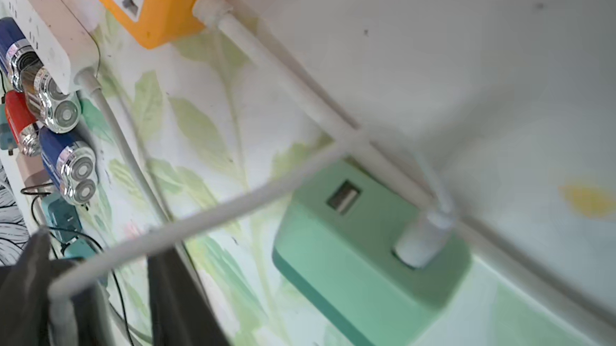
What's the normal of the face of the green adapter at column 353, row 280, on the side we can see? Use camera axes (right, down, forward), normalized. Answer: (-0.54, 0.53, -0.66)
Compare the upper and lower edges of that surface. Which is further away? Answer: lower
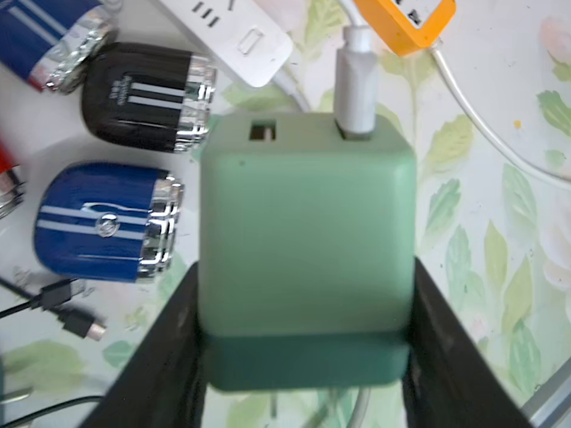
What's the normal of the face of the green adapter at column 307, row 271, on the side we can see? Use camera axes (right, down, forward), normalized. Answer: (0.04, 0.39, -0.92)
